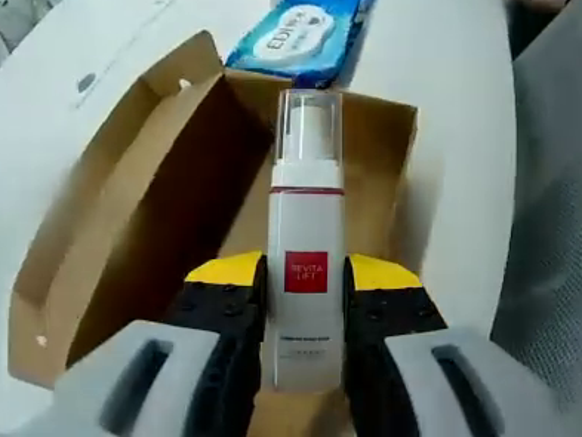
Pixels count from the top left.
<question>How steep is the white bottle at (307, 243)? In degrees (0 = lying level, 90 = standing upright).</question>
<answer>12 deg</answer>
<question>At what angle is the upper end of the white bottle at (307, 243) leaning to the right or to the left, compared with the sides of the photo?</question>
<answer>1 deg right</answer>
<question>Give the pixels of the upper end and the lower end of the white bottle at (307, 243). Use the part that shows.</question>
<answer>(309, 91) and (304, 391)</answer>
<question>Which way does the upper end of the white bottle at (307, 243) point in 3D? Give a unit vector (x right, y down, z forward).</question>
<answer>(0.03, -1.00, 0.09)</answer>
